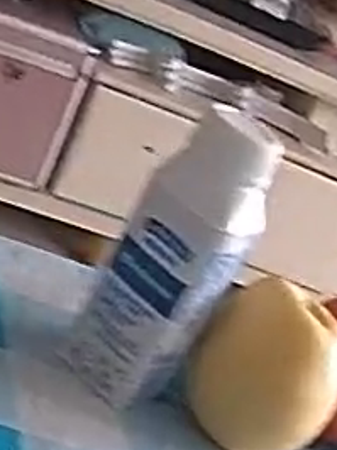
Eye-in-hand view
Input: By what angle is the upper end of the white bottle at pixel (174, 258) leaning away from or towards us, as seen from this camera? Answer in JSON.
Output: {"direction": "towards", "degrees": 16}
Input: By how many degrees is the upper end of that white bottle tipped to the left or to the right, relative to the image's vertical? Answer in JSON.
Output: {"direction": "right", "degrees": 30}
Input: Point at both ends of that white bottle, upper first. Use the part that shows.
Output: (248, 120) and (92, 391)
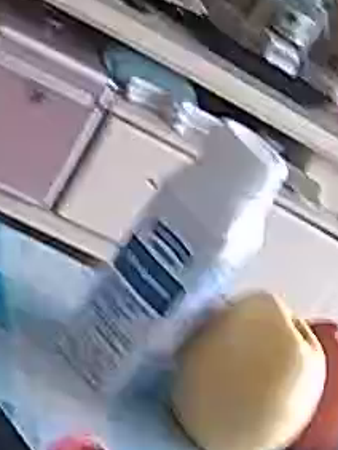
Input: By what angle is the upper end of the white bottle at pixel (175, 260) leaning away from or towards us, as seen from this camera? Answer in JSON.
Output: {"direction": "towards", "degrees": 14}
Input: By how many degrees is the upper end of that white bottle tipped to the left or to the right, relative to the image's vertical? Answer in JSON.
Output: {"direction": "right", "degrees": 38}
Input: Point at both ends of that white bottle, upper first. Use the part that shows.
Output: (264, 140) and (78, 375)
